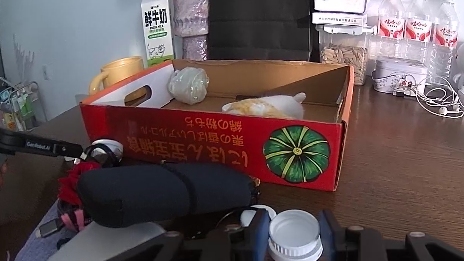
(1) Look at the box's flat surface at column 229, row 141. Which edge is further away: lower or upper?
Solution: Lower
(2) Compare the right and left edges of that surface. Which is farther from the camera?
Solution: Left
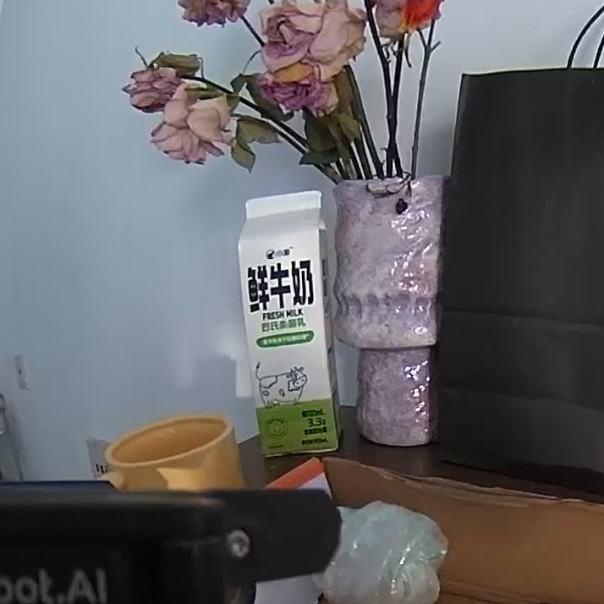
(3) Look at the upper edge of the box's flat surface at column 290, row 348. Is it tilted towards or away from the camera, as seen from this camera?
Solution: Towards
